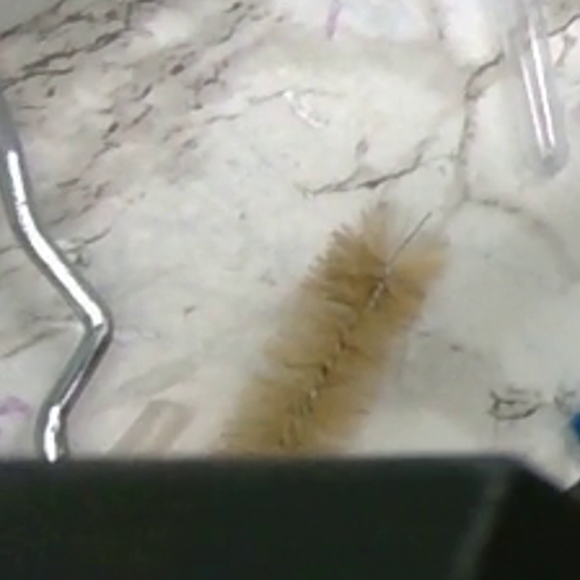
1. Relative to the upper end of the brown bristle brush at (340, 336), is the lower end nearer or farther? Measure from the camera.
nearer
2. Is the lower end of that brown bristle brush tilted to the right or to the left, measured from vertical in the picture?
to the left
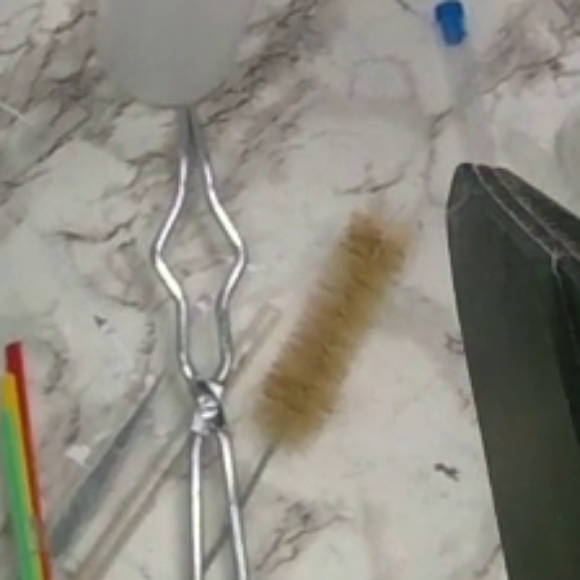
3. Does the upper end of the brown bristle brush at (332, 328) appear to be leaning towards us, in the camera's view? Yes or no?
no
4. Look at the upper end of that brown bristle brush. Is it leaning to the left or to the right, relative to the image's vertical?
to the right
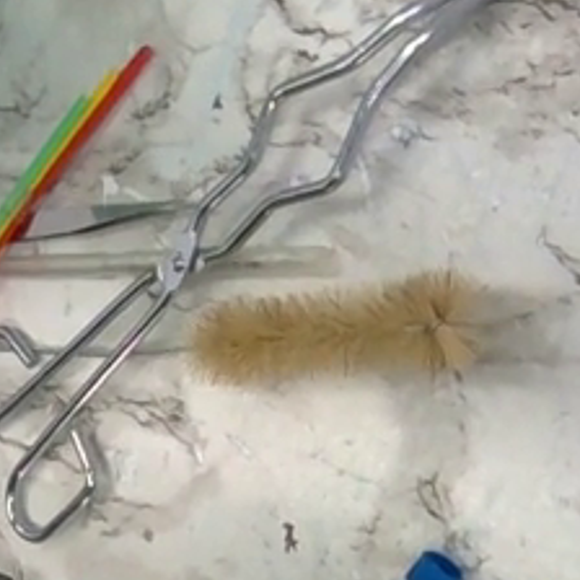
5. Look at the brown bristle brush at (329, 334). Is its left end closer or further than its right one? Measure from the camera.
further
